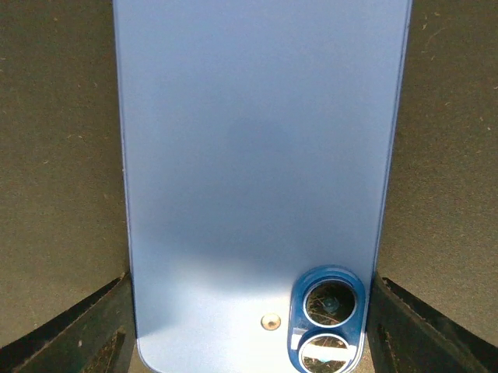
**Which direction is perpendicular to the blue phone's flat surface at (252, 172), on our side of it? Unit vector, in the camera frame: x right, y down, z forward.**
x=-0.01, y=0.20, z=-0.98

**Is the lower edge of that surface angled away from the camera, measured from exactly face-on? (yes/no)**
yes

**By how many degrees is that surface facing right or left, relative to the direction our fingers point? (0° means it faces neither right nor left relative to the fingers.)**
0°

